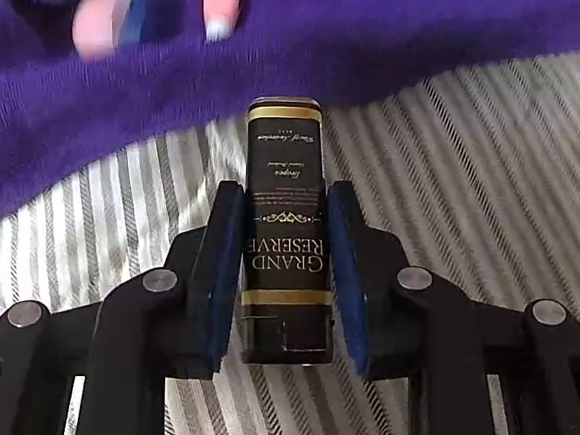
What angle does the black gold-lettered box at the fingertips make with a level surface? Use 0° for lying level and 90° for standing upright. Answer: 8°
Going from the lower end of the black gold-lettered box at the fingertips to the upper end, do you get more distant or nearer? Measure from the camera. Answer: more distant
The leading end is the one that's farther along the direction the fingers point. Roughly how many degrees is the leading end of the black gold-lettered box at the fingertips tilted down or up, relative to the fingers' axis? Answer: 45° up
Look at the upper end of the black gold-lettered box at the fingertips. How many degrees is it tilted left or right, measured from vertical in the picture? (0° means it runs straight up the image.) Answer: 0°
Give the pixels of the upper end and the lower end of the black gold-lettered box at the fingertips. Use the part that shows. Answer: (284,98) and (286,365)
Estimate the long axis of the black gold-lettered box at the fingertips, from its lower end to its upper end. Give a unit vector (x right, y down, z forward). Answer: (-0.01, -0.98, 0.21)
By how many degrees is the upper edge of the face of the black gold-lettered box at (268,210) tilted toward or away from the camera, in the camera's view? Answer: 14° away
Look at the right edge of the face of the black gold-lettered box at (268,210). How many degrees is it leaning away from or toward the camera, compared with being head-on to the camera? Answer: 3° toward
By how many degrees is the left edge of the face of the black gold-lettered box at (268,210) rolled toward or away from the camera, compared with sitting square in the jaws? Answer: 2° away
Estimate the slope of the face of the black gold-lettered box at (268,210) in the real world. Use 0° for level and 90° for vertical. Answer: 7°
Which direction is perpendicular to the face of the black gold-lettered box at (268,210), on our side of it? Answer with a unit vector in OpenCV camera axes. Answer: (-0.01, -0.22, -0.98)
